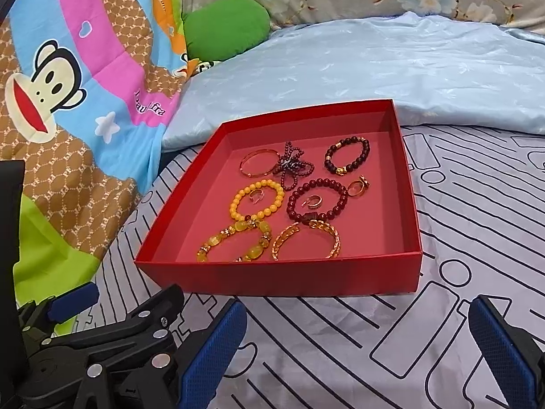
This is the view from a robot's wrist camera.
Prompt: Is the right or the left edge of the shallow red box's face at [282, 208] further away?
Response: the left edge

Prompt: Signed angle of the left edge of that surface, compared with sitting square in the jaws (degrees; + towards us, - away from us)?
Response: -6

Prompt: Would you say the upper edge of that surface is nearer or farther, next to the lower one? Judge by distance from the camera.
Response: farther

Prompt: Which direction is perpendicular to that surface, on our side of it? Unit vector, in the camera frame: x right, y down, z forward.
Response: x=-0.31, y=-0.71, z=-0.63

